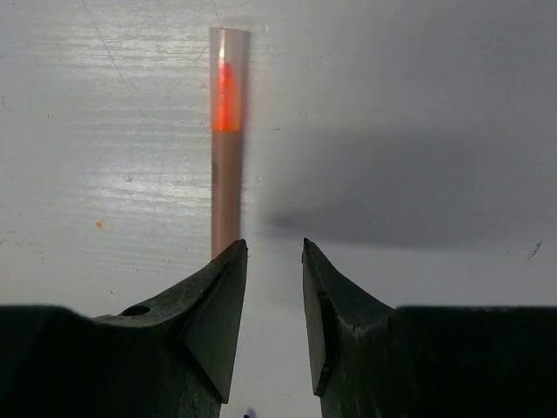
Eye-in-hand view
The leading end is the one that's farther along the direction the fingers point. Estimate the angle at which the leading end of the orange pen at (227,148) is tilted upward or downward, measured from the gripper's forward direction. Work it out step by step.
Ends: upper (229,28); lower (226,257)
Axis, lower to upper (right, down, forward): x=0.07, y=-0.91, z=-0.41
Fingers: x=0.02, y=-0.77, z=0.64
Result: up by 64°
